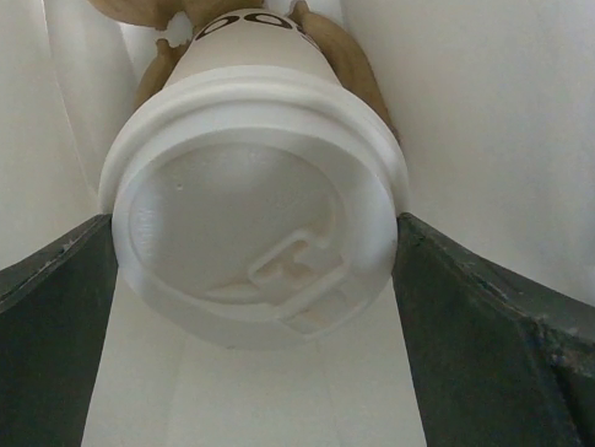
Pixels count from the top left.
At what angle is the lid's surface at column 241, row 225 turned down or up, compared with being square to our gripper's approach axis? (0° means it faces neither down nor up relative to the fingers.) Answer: up by 25 deg
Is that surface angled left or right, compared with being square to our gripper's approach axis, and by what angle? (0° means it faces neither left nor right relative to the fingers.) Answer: left by 1 deg
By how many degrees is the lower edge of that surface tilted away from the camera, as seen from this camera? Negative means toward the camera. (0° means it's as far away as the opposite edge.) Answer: 32
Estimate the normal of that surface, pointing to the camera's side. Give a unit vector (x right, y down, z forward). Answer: (0.04, 0.53, -0.85)
